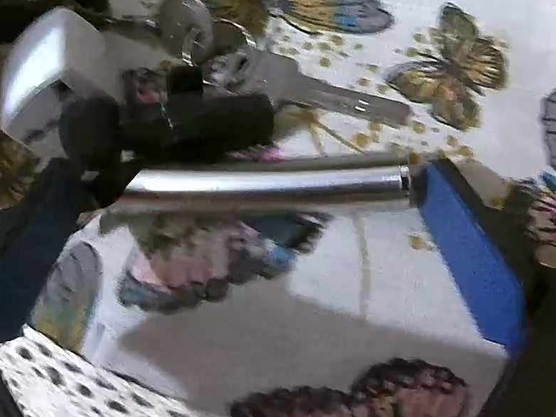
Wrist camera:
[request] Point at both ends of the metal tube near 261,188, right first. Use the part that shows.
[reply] 411,175 and 110,190
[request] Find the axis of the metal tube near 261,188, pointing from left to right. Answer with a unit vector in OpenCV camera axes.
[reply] x=1.00, y=-0.05, z=-0.08
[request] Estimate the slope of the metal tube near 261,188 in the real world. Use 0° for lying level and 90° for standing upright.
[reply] 0 deg
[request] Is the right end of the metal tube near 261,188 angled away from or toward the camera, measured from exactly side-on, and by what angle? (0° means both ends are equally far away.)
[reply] 7 deg toward
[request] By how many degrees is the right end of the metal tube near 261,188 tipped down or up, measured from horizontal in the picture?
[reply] 3 deg up
